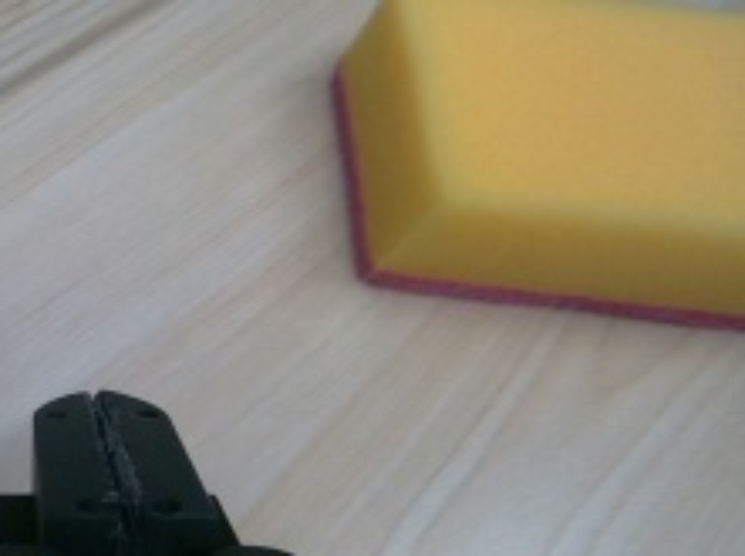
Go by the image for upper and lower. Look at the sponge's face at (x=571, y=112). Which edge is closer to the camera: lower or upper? The lower edge
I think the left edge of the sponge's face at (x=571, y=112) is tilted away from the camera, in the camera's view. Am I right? No
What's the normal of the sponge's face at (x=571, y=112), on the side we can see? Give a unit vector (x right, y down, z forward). x=0.44, y=-0.54, z=-0.72
